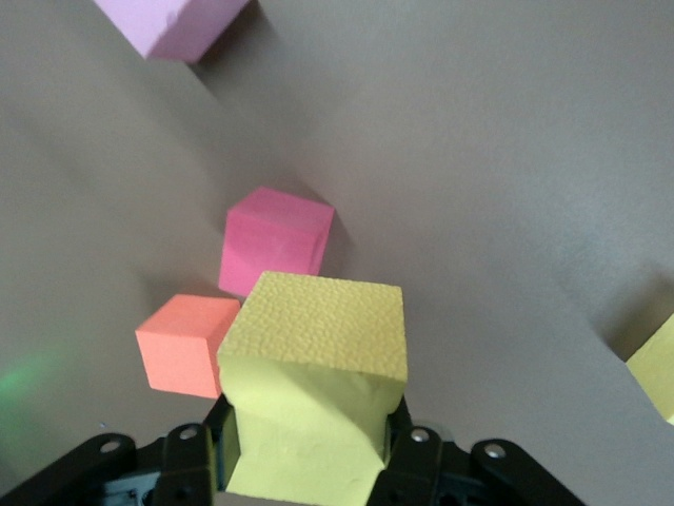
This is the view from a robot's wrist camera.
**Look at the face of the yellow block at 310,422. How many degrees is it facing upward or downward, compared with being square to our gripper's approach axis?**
down by 18°

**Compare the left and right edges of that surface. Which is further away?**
left

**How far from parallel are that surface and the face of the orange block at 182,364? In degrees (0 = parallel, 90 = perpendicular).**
6°

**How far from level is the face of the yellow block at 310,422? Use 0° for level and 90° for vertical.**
6°

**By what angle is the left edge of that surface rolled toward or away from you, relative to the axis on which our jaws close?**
away by 6°

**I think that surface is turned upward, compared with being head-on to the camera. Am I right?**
no

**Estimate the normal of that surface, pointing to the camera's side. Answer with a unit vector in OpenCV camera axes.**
[-0.10, 0.38, -0.92]

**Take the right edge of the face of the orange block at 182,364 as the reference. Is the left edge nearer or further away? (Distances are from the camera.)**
further away

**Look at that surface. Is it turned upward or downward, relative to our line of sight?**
down

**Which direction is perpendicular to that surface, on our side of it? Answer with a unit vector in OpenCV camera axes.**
[-0.20, 0.39, -0.90]

